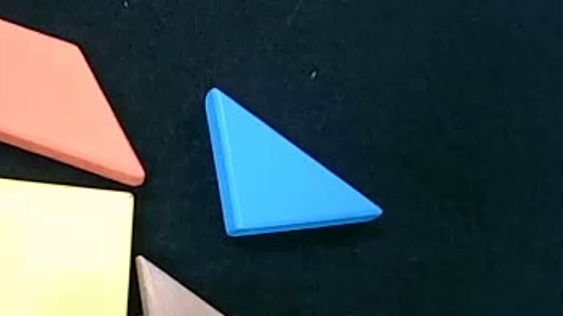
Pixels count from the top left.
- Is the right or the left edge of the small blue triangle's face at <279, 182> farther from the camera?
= The right edge.
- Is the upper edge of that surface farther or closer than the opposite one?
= Farther.
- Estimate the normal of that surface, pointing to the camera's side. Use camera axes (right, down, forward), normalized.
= [0.34, -0.31, -0.89]
